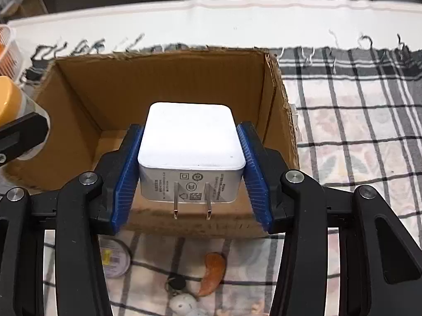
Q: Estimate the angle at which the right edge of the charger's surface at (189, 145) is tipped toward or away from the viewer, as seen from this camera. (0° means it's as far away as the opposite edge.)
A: 3 deg away from the viewer
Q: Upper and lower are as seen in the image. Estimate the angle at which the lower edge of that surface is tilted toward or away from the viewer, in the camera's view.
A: 44 deg toward the viewer
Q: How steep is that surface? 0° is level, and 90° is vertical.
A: 19 deg
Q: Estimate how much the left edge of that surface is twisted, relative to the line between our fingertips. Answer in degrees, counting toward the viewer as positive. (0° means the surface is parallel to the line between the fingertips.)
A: 2
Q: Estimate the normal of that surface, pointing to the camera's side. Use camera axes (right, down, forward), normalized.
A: x=0.10, y=-0.65, z=-0.75
